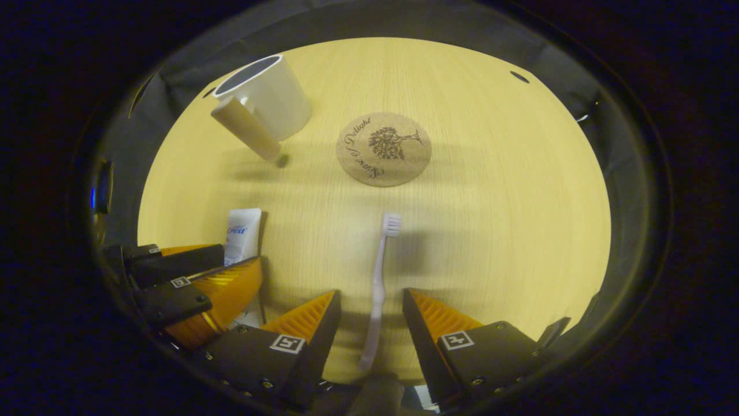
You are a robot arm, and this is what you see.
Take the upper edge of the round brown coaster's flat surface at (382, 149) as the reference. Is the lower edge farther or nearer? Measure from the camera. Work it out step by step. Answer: Normal (right, down, forward): x=-0.02, y=-0.20, z=-0.98
Result: Nearer
